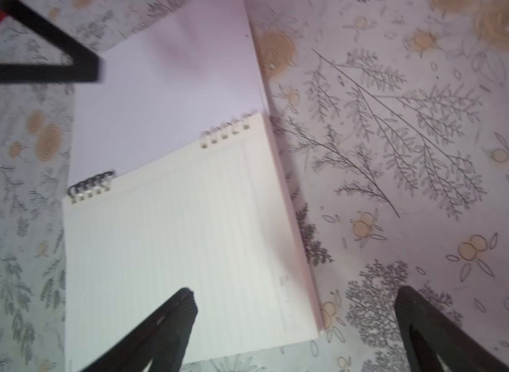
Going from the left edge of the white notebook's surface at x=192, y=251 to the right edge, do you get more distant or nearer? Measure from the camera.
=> Nearer
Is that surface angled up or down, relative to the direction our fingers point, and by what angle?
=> 37° up
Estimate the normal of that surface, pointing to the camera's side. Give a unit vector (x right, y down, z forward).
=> x=-0.41, y=-0.16, z=-0.90
